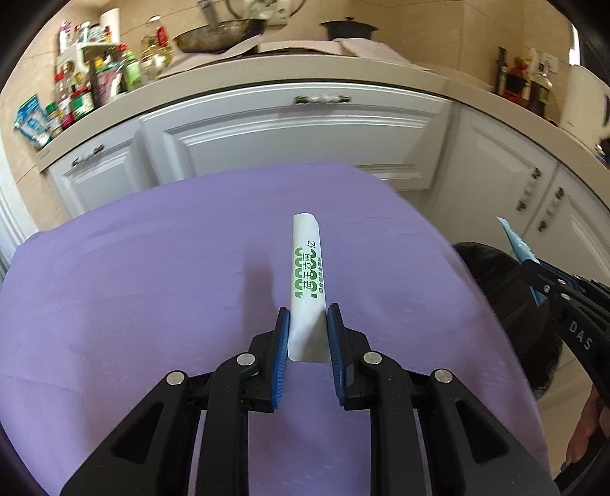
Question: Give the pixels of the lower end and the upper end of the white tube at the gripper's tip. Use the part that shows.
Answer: x=309, y=362 and x=305, y=213

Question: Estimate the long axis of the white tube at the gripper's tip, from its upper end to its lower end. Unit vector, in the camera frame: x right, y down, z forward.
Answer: x=0.02, y=0.82, z=-0.57

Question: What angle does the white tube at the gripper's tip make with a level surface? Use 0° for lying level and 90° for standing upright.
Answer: 10°

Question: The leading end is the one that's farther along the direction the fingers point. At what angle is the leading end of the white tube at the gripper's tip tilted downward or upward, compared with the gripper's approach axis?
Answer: upward by 42°

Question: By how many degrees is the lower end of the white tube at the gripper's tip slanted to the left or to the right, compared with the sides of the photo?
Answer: to the right by 1°

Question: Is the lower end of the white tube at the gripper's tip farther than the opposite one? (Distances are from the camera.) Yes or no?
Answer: no

